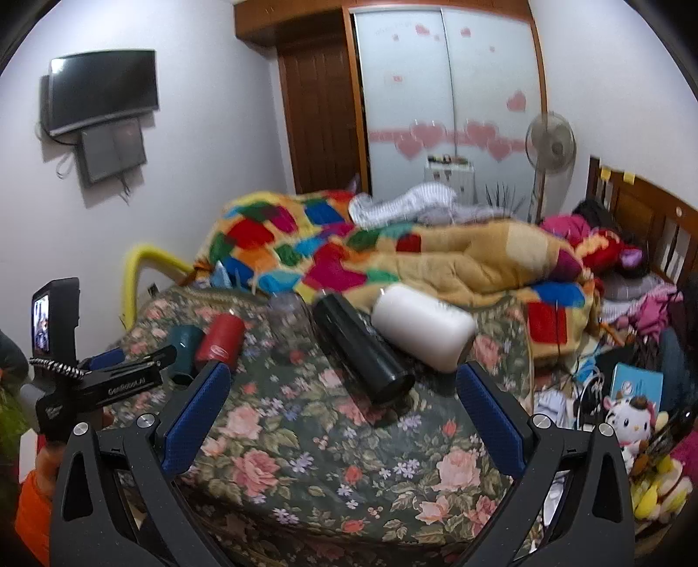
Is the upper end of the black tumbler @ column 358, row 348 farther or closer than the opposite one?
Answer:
Farther
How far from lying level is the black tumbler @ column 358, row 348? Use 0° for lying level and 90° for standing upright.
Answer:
1°
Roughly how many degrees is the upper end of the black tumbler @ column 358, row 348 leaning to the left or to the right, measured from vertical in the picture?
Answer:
Left by 38°
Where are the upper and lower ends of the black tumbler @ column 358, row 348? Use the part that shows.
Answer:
column 319, row 298 and column 399, row 398
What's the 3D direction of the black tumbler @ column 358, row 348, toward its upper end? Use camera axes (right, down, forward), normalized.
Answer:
(-0.46, -0.45, 0.77)
